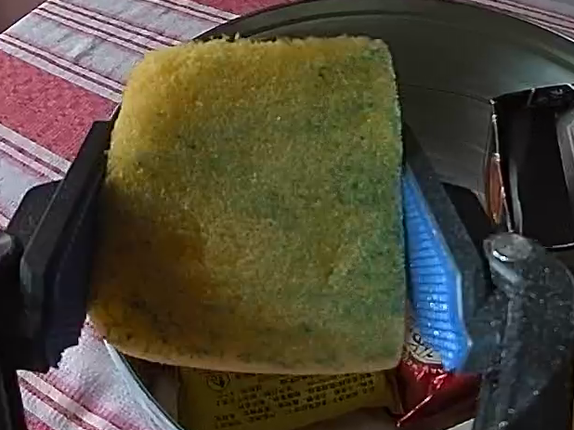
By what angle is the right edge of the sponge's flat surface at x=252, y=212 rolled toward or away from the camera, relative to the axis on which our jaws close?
2° toward
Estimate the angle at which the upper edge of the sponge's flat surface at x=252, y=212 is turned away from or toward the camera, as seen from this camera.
16° away
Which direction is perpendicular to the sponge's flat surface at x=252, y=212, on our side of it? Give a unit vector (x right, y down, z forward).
[0.04, -0.26, -0.96]
